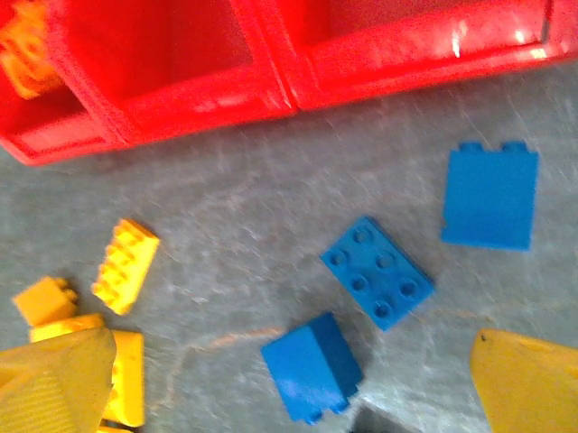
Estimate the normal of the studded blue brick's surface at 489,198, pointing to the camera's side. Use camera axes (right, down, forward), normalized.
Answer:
(-0.44, -0.06, -0.90)
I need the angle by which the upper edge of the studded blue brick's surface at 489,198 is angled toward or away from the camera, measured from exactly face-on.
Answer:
6 deg away from the camera
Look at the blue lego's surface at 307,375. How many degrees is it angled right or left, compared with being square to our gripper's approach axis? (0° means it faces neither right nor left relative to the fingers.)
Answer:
29 deg left
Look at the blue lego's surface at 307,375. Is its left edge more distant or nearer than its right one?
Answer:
more distant
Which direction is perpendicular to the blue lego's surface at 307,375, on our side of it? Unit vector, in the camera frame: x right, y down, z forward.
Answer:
(-0.44, -0.04, -0.90)
